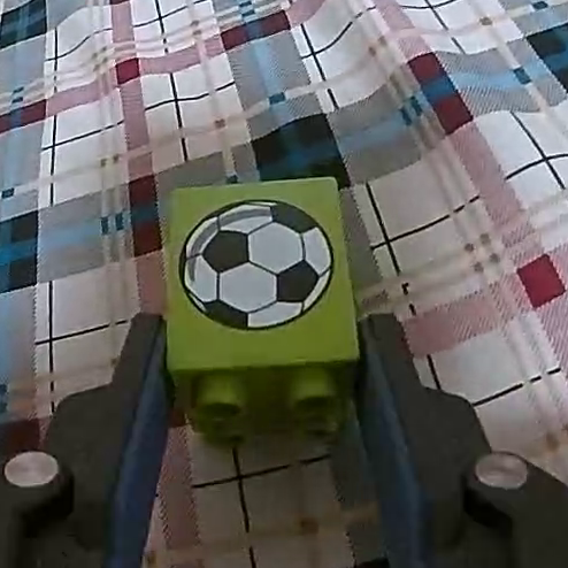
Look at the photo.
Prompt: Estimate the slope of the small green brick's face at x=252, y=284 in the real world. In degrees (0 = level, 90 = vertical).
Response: 10°.

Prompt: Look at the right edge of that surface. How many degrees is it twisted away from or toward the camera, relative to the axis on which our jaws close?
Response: 7° toward.

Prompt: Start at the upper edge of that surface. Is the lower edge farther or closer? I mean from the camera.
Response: Closer.

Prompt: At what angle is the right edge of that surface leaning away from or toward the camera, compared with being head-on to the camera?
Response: 8° toward.

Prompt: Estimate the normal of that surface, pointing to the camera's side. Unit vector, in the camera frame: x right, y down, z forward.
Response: (-0.08, -0.49, -0.87)

